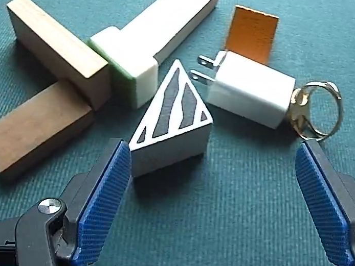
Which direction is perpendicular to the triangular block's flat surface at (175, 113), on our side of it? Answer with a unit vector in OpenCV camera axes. [0.03, -0.44, -0.90]
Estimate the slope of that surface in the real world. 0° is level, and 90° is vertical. 5°
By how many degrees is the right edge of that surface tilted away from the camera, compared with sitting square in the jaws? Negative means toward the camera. 6
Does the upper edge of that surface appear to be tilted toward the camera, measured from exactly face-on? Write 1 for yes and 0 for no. 0
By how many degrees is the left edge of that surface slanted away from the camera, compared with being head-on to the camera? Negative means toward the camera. -2
